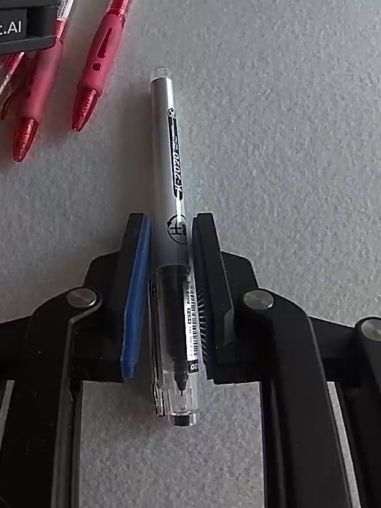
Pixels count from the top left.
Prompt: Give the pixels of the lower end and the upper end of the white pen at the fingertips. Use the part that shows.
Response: (179, 426) and (162, 68)

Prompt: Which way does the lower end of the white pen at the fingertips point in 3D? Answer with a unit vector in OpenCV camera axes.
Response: x=0.07, y=0.96, z=-0.29

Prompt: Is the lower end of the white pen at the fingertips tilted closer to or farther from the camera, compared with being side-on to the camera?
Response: closer to the camera

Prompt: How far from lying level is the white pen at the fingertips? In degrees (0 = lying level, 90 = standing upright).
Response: 8 deg

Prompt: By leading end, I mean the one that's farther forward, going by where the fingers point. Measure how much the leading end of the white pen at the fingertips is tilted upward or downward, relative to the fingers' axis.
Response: upward by 40 deg

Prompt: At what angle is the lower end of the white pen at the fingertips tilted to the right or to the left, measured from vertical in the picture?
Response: to the right by 3 deg

